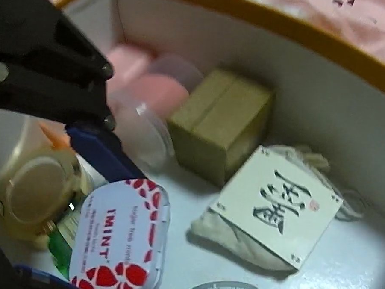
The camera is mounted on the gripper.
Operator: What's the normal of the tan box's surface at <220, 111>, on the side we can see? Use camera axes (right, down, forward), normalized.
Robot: (-0.08, -0.49, -0.87)
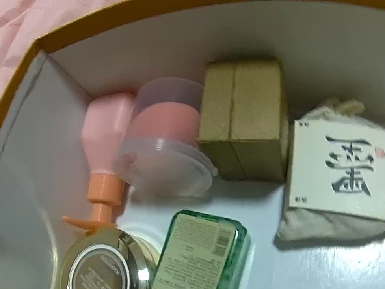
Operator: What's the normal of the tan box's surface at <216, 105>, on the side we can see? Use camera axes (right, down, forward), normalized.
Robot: (-0.28, -0.44, -0.86)
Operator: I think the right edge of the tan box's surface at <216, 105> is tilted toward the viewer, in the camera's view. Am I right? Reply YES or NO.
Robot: YES
